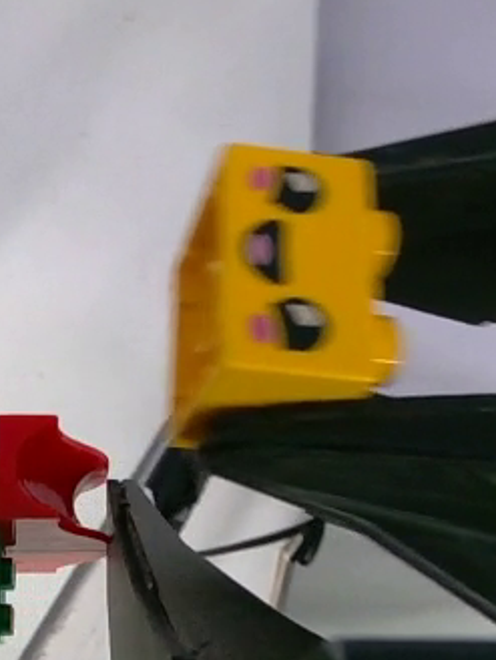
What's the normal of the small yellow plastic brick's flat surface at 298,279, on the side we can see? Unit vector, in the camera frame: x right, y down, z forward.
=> x=0.28, y=-0.41, z=-0.87
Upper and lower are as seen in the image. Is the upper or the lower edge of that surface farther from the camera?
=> Upper.
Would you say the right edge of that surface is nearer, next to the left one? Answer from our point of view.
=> No.
